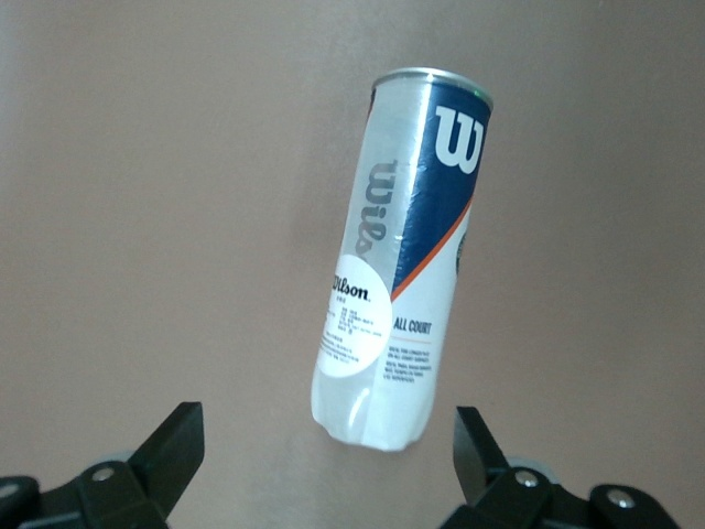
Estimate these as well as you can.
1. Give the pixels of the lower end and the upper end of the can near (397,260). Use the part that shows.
(362,446) and (432,68)
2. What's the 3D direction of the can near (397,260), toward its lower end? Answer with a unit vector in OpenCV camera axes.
[-0.18, 0.98, 0.00]
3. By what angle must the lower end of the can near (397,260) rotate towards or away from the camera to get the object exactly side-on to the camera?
Turn it 2 degrees away from the camera
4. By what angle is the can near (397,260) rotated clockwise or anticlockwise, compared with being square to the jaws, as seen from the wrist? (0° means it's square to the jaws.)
12 degrees clockwise
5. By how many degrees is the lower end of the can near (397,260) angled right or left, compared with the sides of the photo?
11 degrees left
